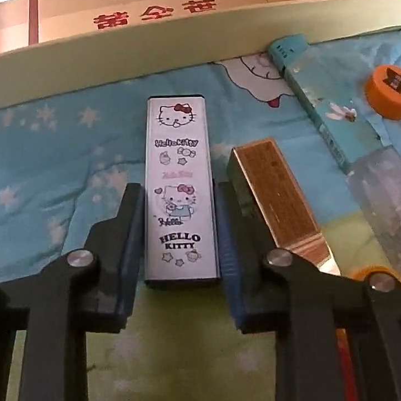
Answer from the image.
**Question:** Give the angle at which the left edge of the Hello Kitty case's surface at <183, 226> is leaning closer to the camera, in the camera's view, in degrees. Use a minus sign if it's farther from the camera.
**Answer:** 2

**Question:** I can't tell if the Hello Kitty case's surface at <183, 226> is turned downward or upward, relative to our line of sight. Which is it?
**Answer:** upward

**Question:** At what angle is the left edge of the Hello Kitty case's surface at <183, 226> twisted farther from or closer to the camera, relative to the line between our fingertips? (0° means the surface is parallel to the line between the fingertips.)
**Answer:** closer to the camera by 1°

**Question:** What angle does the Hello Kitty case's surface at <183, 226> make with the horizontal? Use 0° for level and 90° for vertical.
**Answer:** 5°

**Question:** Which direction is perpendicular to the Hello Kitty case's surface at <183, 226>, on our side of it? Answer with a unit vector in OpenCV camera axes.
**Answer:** x=0.07, y=-0.31, z=-0.95

